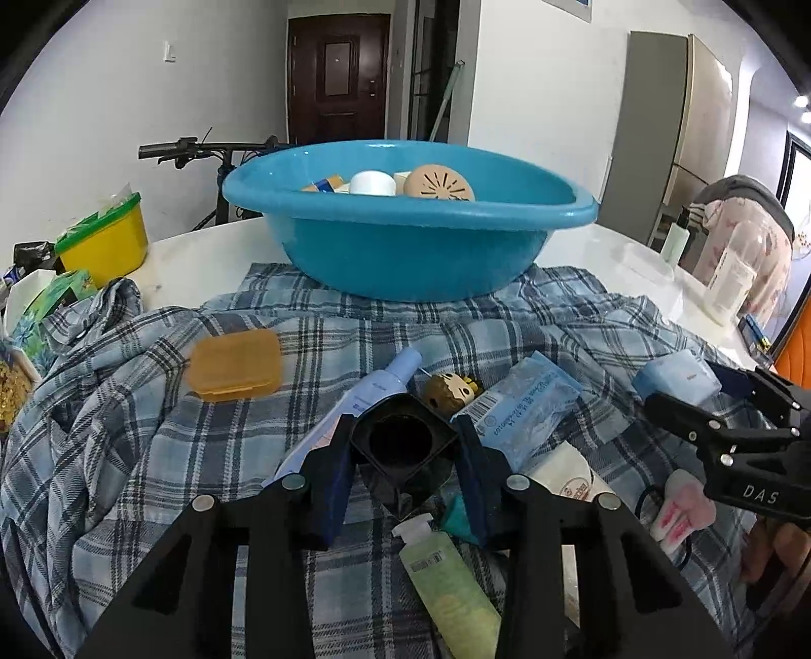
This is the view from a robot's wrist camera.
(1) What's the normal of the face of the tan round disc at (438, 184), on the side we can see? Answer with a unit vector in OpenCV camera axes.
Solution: x=0.35, y=-0.18, z=-0.92
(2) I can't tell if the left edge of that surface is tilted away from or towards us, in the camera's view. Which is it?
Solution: Towards
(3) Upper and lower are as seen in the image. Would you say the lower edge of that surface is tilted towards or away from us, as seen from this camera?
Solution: Towards
